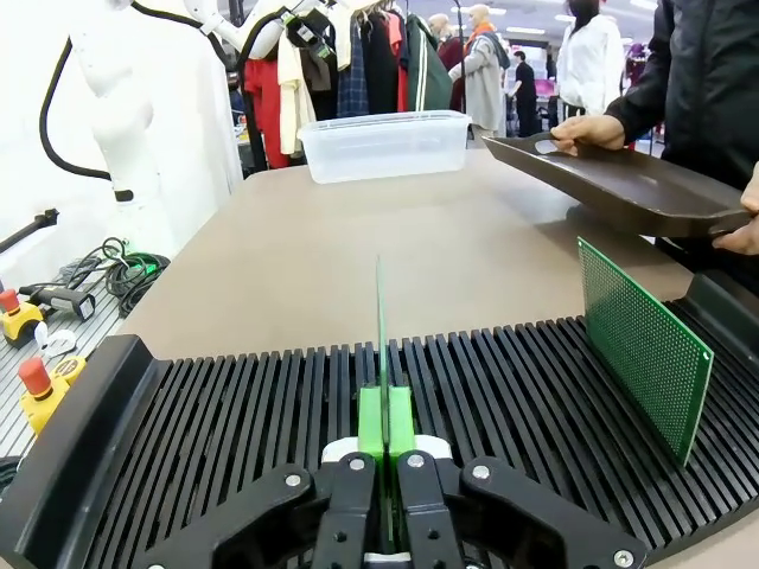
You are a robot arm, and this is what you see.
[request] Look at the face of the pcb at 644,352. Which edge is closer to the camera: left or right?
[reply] Right
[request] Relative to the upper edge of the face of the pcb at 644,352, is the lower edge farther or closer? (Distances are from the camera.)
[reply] Farther
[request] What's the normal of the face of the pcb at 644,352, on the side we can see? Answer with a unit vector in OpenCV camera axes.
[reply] (-0.94, 0.32, 0.07)
